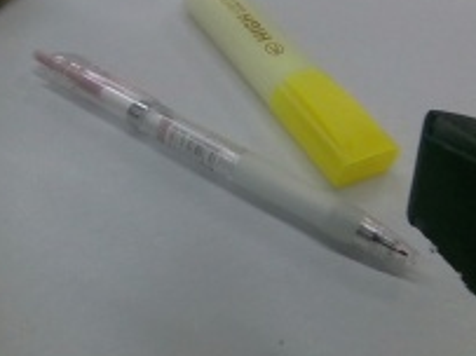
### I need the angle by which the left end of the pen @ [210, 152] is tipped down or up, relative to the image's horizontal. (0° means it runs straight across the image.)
30 deg up

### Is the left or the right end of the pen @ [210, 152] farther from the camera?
the left end

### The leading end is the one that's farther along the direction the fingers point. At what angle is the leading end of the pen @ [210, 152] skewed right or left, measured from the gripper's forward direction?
52 deg left

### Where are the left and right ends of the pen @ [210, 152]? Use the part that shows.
[36, 51] and [411, 268]

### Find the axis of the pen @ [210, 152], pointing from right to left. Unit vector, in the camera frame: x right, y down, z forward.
(-0.84, -0.49, 0.23)

